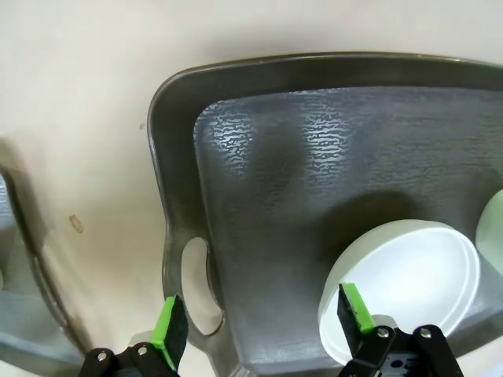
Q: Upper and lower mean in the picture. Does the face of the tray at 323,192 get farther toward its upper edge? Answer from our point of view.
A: Nope.
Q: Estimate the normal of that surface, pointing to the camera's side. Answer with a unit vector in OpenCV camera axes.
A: [-0.02, 0.31, -0.95]
